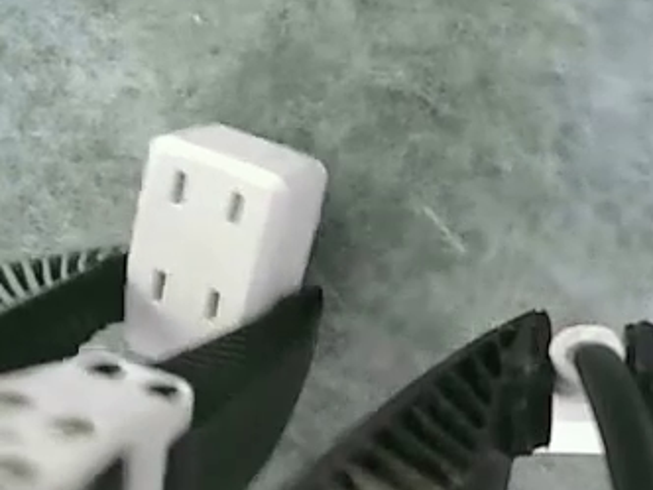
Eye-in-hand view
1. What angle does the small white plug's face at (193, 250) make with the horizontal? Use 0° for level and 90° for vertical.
12°
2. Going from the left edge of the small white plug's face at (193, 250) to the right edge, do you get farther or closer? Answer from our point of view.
closer
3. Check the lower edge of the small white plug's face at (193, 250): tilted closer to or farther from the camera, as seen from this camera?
farther
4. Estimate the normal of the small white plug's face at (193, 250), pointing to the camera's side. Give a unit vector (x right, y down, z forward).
[-0.56, 0.21, -0.80]
